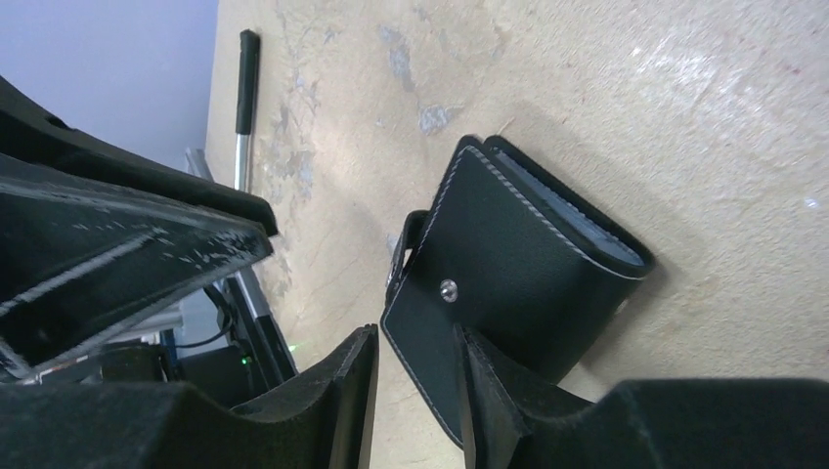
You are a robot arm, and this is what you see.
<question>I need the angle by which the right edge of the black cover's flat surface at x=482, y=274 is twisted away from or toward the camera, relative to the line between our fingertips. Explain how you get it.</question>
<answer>Normal (right, down, forward): [-0.80, 0.11, -0.59]
Line between the fingertips: [1.00, 0.00, 0.00]
Result: Toward the camera by 53°</answer>
